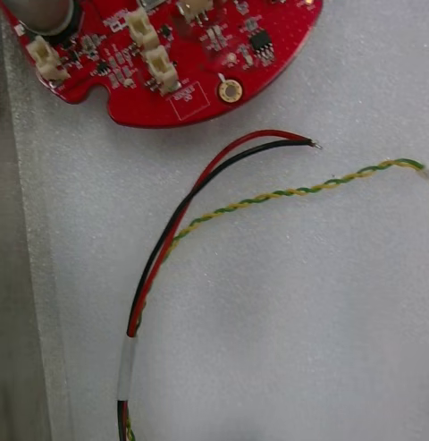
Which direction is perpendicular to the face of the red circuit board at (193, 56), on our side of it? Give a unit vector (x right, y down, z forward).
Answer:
(-0.01, -0.07, -1.00)
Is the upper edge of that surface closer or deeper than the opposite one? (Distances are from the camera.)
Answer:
Deeper.
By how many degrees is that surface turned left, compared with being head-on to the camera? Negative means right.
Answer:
4
